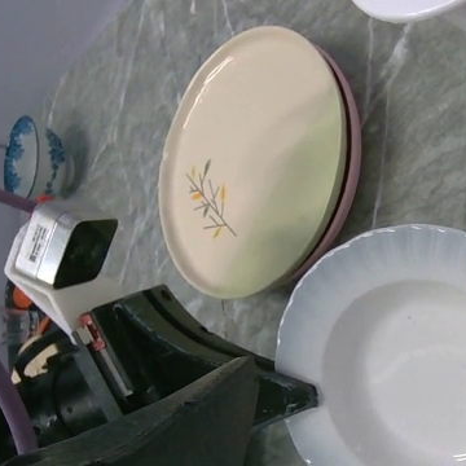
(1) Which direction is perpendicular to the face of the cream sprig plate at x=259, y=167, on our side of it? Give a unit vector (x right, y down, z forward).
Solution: [-0.79, -0.14, -0.60]
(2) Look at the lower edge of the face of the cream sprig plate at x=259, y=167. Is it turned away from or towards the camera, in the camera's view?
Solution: towards
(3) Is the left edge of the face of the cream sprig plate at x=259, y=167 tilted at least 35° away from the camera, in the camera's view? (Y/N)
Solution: Y
